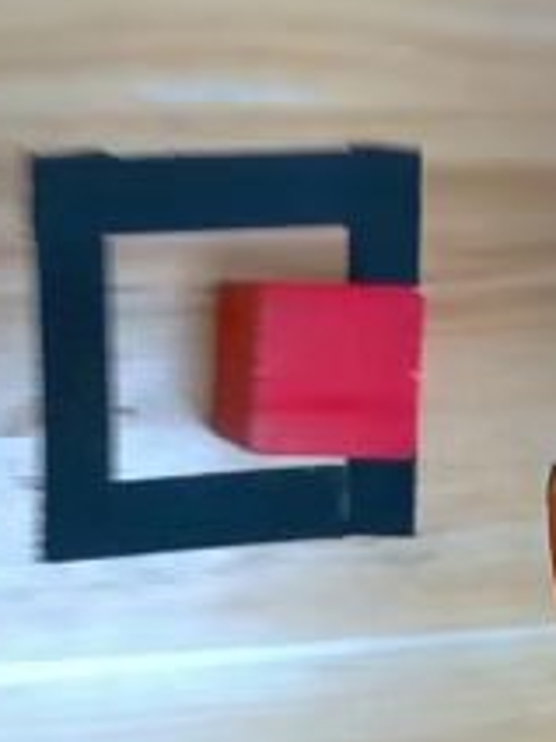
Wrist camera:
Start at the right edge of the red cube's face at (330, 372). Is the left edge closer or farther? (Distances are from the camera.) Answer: Closer.
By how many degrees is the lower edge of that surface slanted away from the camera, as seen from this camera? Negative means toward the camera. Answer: 6
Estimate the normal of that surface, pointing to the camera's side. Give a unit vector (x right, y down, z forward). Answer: x=0.29, y=0.10, z=-0.95
